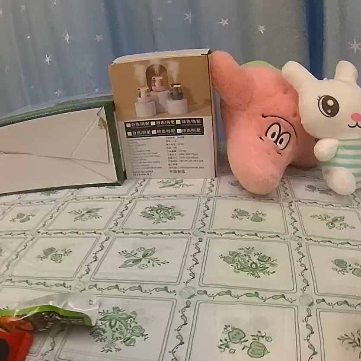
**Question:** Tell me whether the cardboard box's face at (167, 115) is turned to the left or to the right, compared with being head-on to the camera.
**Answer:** to the left

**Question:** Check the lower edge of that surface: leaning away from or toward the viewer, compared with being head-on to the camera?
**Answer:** away from the viewer

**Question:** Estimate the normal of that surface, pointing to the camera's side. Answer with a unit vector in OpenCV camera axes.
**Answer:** [-0.14, 0.38, -0.92]

